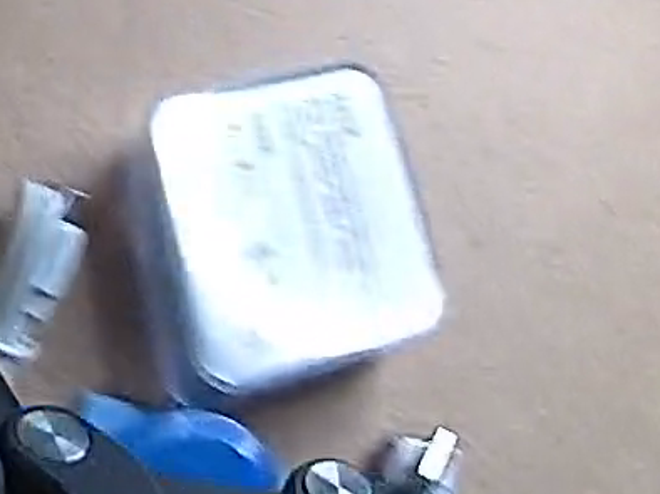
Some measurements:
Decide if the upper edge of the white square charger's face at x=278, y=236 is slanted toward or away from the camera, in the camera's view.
Away.
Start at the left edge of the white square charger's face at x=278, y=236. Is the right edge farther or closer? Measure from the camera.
Farther.
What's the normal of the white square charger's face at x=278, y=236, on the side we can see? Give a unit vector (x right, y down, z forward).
(0.47, -0.29, -0.84)
